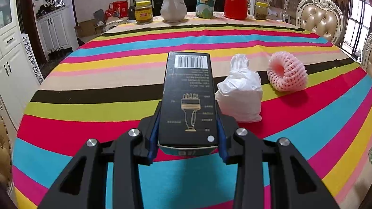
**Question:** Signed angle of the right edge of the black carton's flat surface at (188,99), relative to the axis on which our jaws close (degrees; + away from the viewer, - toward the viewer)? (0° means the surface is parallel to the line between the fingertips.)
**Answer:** 0

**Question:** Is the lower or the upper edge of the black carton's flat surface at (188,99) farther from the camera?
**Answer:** the upper edge

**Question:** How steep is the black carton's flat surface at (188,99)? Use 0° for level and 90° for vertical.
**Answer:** 18°

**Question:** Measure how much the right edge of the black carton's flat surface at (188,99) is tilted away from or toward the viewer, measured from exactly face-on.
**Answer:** 1° away from the viewer

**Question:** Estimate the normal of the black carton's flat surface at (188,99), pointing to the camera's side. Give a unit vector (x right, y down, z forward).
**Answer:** (0.01, -0.44, -0.90)

